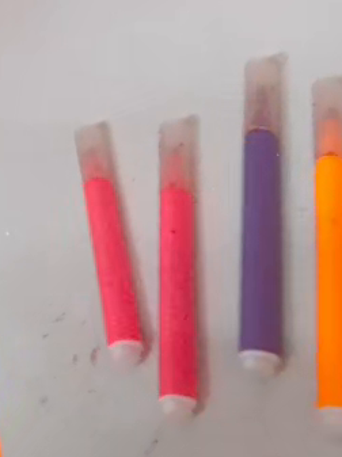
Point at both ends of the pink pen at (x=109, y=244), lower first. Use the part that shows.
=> (x=130, y=365) and (x=89, y=125)
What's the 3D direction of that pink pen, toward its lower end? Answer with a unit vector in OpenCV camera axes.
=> (0.18, 0.73, -0.66)
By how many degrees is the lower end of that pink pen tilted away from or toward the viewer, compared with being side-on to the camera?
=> 42° toward.
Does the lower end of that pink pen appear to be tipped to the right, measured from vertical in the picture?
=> Yes.
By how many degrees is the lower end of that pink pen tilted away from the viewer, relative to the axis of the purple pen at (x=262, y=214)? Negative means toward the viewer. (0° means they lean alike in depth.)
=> -12
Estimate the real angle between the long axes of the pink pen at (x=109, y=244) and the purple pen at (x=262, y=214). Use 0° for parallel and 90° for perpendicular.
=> 18°.
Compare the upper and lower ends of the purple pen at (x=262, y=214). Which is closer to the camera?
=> Lower.
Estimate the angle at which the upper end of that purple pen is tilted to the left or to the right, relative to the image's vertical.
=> 0°.
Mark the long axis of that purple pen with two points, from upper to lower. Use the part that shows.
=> (x=263, y=56) and (x=260, y=376)
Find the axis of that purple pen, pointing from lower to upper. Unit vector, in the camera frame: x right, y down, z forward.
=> (0.07, -0.86, 0.51)
